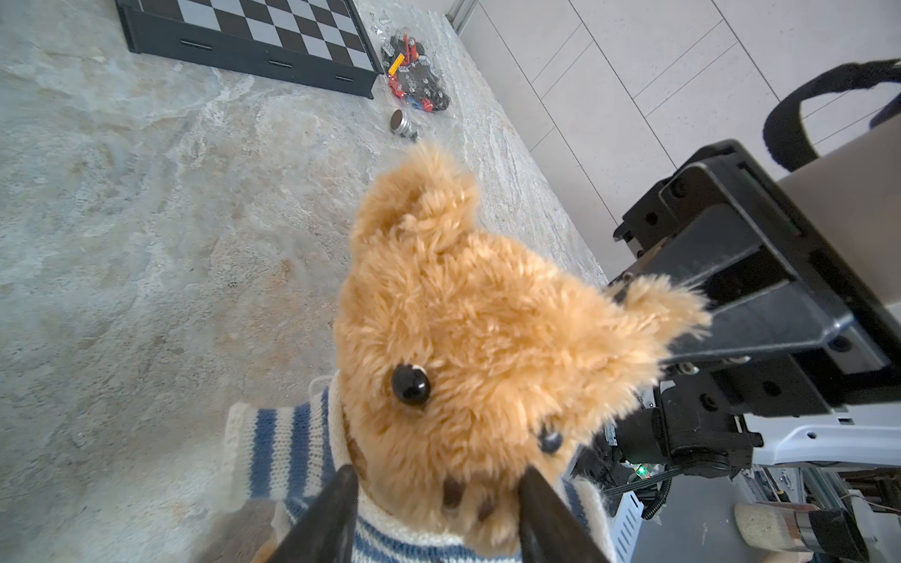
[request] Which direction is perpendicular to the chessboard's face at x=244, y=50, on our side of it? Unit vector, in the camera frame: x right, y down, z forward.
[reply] [0.38, 0.91, -0.16]
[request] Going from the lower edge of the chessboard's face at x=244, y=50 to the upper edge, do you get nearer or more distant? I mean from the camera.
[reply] Nearer.
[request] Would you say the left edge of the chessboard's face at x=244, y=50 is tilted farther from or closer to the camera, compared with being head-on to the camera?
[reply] Closer.
